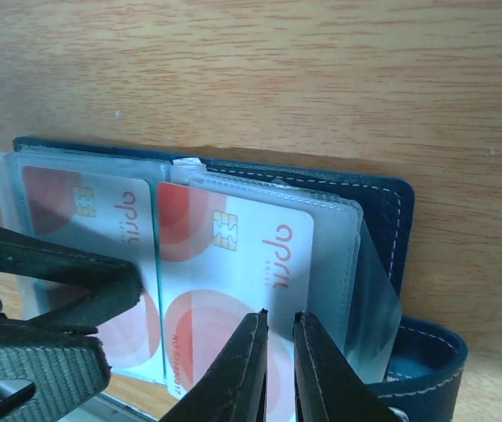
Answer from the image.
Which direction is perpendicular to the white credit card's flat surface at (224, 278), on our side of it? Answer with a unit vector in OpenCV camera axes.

x=-0.52, y=0.24, z=-0.82

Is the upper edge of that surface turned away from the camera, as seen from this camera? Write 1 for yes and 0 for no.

0

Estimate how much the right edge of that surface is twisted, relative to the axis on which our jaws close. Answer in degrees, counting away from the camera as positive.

-26

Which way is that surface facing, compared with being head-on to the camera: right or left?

Left

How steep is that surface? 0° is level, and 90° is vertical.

4 degrees

